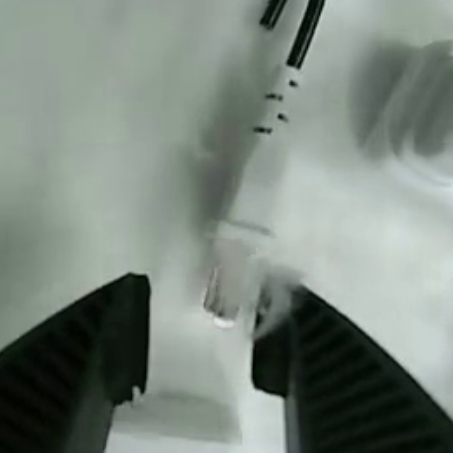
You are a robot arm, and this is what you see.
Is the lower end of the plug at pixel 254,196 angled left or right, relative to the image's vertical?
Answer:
left
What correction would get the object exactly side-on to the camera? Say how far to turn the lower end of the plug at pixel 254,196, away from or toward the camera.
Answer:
turn it away from the camera by 5°
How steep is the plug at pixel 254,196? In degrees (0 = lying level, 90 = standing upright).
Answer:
6°
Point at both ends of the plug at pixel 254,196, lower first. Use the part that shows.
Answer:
218,324 and 291,67
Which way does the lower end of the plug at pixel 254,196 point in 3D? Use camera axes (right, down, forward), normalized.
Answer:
x=-0.27, y=0.96, z=-0.04
